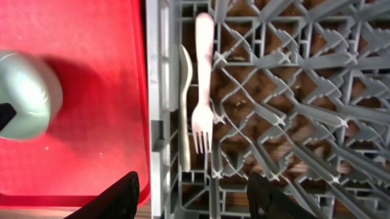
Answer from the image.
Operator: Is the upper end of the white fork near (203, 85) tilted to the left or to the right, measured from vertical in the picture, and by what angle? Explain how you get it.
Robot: Ends: upper (205, 13); lower (201, 153)
Result: 2 deg right
